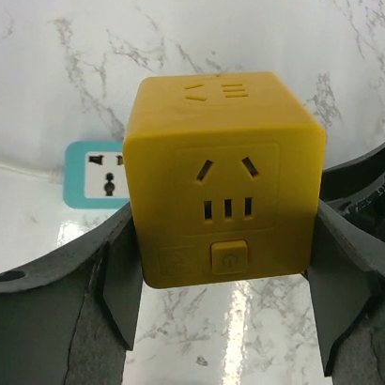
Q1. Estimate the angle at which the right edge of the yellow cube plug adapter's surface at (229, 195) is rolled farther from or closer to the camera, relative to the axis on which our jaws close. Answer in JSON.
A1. {"direction": "farther", "degrees": 8}

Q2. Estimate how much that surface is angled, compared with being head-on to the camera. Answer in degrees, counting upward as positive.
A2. -30

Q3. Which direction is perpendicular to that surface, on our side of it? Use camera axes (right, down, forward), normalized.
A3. [0.04, 0.48, -0.87]

